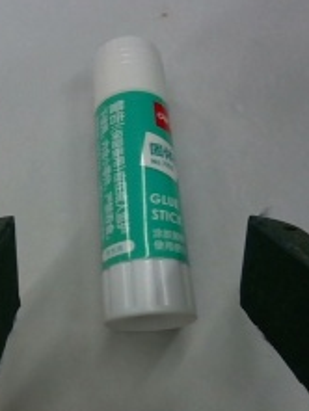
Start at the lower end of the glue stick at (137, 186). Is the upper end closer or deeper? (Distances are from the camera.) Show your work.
Ends: upper (122, 37); lower (152, 329)
Axis, lower to upper (right, down, forward): x=-0.11, y=-0.88, z=0.45
Result: deeper
